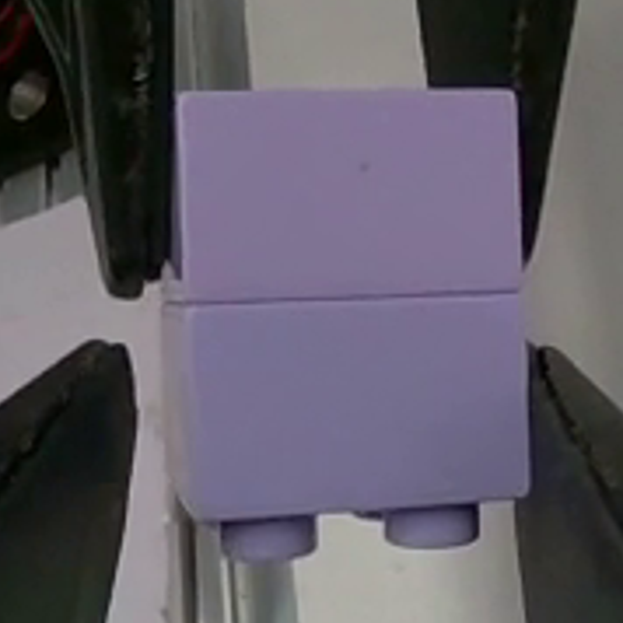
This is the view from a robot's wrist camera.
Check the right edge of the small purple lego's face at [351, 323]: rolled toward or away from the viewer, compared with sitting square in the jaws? Away from the viewer
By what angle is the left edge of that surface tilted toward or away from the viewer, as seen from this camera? Toward the viewer by 13 deg
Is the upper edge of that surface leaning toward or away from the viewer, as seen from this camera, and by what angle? Toward the viewer by 1 deg
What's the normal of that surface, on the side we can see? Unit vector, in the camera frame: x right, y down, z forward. [0.19, 0.02, -0.98]
